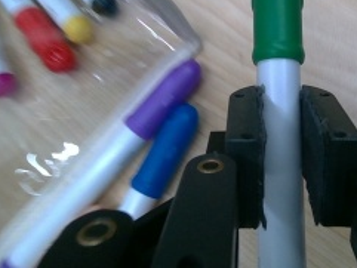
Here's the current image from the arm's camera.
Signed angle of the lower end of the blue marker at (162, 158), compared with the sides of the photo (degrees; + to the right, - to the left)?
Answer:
-28
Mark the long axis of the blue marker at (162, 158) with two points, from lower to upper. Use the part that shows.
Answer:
(131, 217) and (191, 106)
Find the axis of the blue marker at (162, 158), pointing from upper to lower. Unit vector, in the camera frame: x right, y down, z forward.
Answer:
x=-0.46, y=0.89, z=0.00
